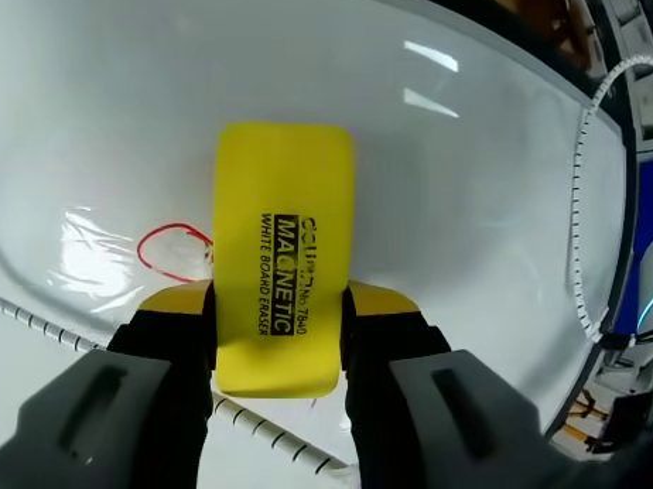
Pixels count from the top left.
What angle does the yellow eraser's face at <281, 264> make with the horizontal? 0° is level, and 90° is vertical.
5°

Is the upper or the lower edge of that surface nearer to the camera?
Upper

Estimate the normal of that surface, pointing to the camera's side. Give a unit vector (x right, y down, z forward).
x=0.19, y=0.18, z=-0.97

